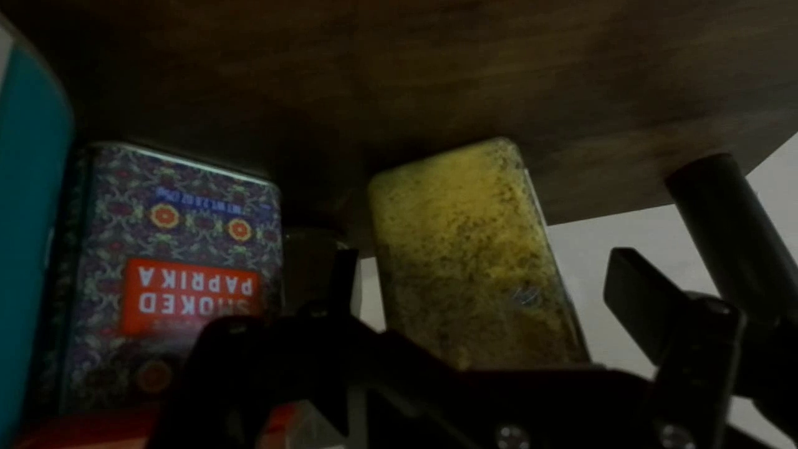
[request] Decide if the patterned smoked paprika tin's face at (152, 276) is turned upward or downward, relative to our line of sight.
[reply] upward
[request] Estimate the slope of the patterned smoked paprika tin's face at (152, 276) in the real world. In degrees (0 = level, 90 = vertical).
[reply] 84 degrees
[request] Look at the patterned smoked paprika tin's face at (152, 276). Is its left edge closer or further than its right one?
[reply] closer
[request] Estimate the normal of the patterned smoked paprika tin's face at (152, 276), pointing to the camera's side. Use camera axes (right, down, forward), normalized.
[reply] (0.69, -0.33, -0.64)
